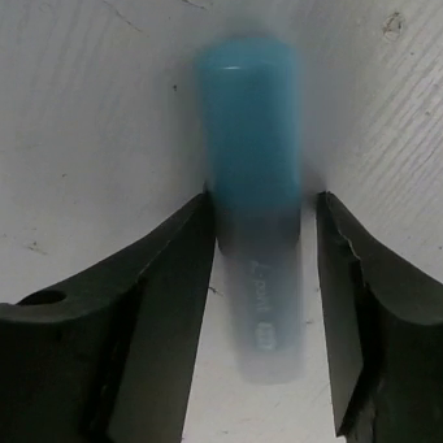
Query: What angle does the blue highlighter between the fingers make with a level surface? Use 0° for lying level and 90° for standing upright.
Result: 1 degree
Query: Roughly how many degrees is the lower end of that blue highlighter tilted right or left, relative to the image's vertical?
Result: right by 4 degrees
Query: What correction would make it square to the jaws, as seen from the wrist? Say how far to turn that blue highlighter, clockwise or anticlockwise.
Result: turn it clockwise by 2 degrees
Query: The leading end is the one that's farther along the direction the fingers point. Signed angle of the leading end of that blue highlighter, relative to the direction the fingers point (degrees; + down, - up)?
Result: -68
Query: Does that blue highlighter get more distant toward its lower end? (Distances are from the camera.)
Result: yes
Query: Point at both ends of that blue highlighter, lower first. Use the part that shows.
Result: x=271, y=382 and x=245, y=37
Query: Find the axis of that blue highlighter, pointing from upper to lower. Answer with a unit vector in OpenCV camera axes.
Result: [0.10, 0.78, 0.61]
